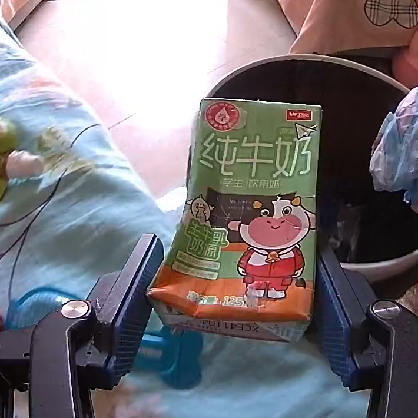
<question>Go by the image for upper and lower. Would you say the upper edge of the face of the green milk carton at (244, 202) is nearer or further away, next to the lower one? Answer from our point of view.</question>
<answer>Further away</answer>
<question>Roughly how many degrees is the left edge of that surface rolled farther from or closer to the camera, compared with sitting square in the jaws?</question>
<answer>Farther from the camera by 5°</answer>
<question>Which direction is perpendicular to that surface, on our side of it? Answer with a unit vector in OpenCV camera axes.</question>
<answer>[-0.12, -0.39, -0.91]</answer>
